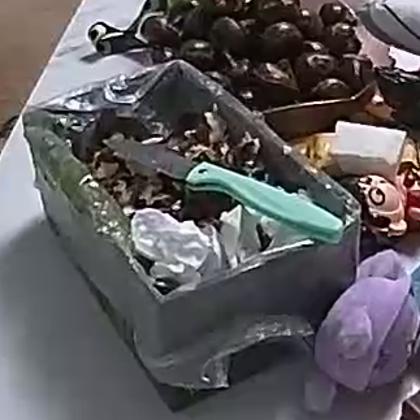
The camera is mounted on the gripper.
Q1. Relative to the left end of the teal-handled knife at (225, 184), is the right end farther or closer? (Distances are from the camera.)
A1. closer

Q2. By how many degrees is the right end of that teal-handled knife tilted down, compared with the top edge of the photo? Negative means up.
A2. 20

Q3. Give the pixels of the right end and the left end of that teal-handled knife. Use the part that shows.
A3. (343, 227) and (106, 141)

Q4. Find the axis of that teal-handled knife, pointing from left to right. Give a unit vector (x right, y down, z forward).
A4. [0.72, 0.29, -0.63]

